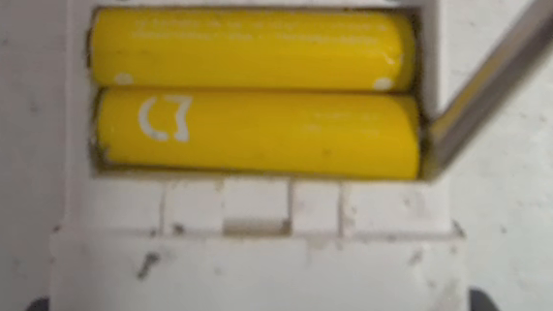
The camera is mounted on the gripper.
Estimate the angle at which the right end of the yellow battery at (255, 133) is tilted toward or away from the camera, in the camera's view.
toward the camera by 2 deg
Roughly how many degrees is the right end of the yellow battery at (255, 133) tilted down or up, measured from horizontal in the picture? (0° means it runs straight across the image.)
down by 2 deg
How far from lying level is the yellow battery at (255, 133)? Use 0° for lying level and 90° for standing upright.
2 deg
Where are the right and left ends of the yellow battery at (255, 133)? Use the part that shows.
(419, 137) and (95, 128)
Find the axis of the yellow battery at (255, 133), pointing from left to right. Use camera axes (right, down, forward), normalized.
x=1.00, y=0.01, z=0.00
